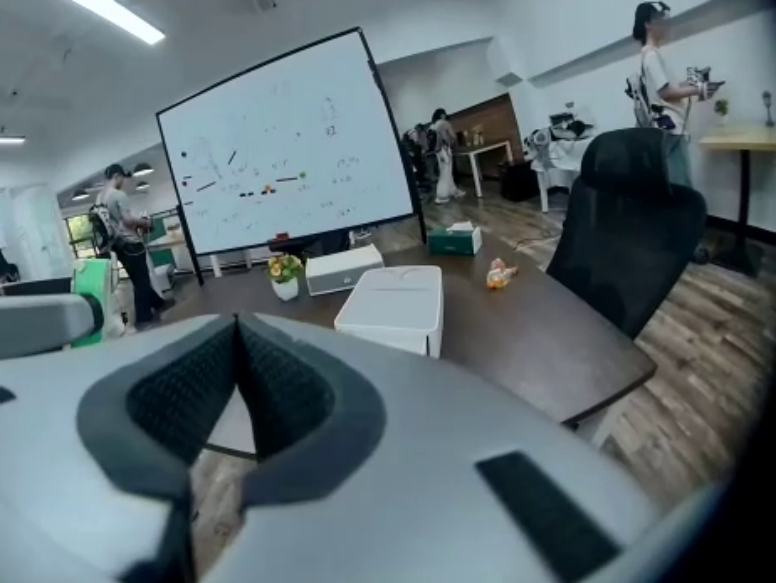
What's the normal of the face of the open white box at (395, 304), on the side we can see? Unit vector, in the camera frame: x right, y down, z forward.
(-0.11, -0.85, -0.52)
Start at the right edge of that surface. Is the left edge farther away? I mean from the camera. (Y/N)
Y
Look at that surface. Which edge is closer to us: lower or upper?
lower
